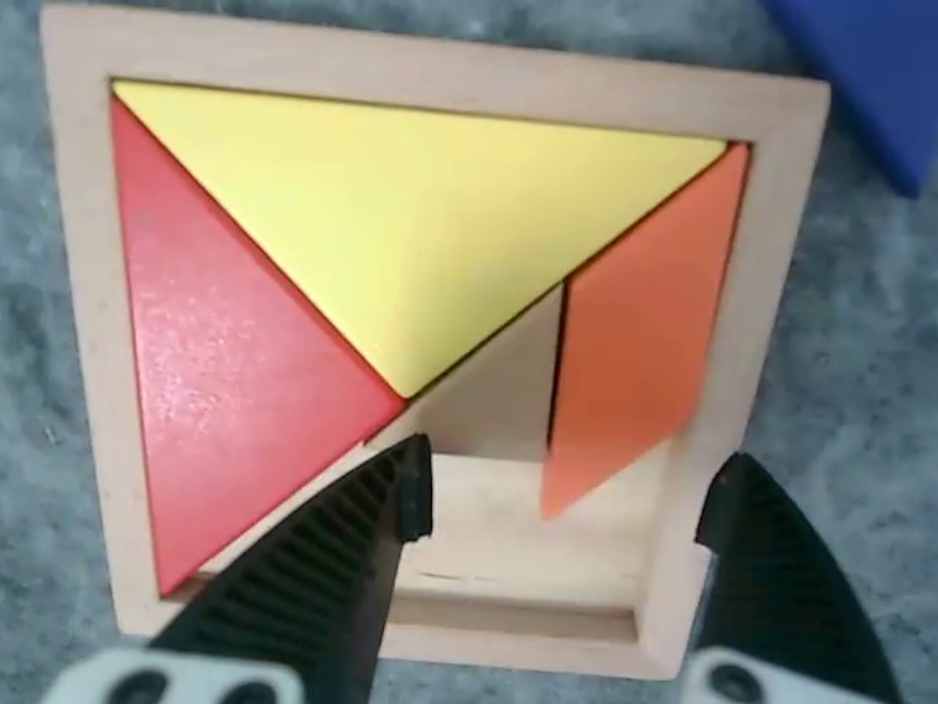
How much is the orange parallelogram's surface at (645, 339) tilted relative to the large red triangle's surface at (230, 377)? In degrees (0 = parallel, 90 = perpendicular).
0°
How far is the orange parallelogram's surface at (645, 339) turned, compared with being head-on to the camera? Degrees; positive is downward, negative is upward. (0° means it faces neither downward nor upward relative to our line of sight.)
21
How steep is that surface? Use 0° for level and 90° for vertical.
0°
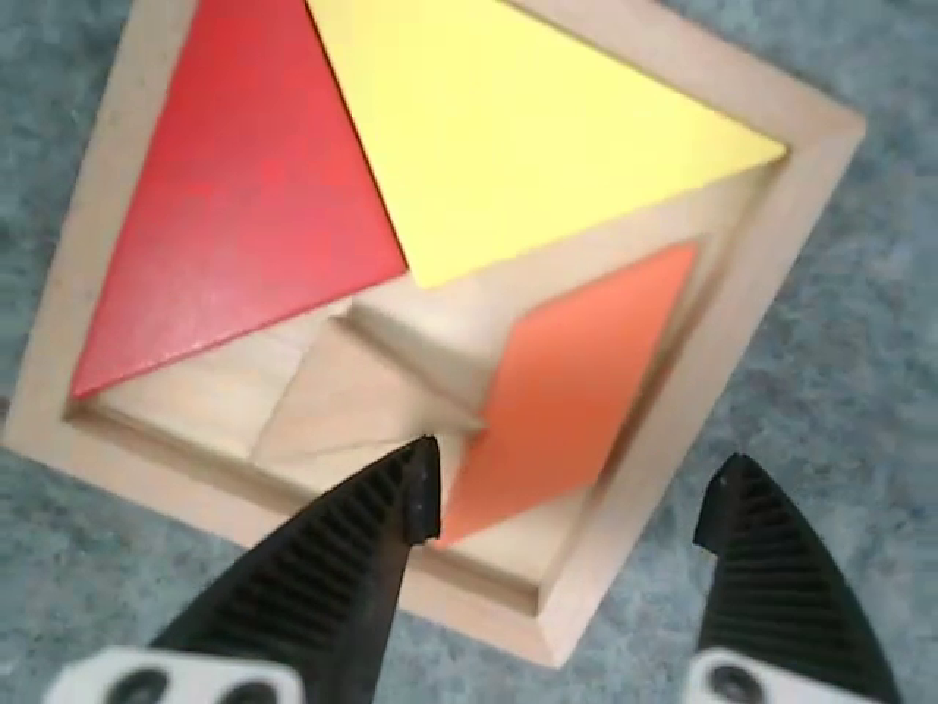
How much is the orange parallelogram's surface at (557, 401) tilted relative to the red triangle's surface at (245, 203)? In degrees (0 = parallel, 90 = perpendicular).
2°
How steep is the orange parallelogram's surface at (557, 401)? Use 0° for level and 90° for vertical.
2°
